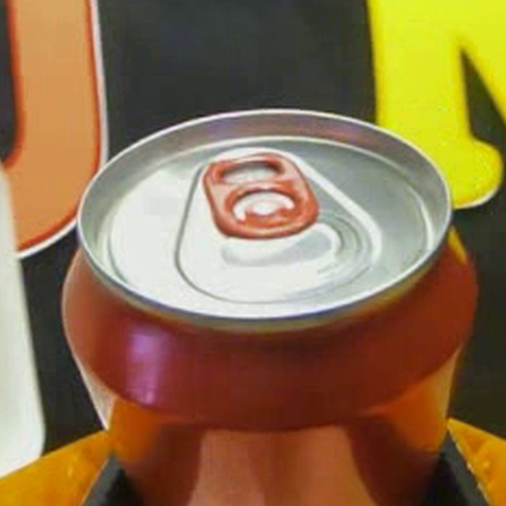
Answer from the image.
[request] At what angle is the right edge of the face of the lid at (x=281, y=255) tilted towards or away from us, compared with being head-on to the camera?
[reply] 2 degrees away
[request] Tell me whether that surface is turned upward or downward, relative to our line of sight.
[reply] up
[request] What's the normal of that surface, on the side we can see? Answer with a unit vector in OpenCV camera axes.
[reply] x=-0.01, y=-0.61, z=-0.79
